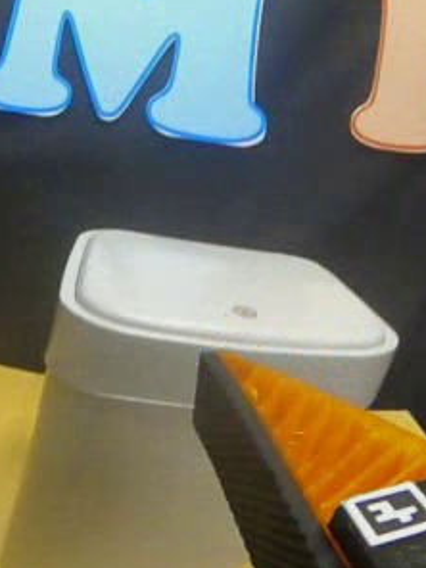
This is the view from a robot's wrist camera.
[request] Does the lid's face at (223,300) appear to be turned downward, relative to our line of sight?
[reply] no
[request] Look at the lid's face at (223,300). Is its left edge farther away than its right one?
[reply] no
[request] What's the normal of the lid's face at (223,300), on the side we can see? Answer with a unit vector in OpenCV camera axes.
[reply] [0.23, -0.92, -0.32]
